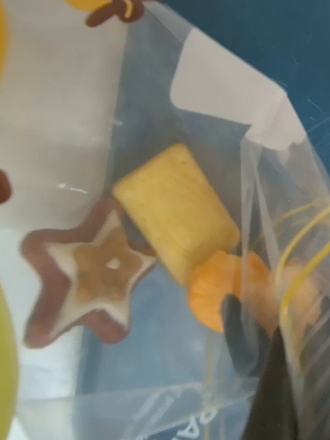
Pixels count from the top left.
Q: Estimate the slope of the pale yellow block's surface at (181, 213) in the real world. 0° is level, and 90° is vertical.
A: 23°
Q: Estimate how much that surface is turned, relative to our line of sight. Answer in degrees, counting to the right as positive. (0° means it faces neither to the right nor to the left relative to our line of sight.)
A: -7
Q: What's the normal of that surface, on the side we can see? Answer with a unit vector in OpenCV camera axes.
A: (-0.17, 0.04, -0.99)
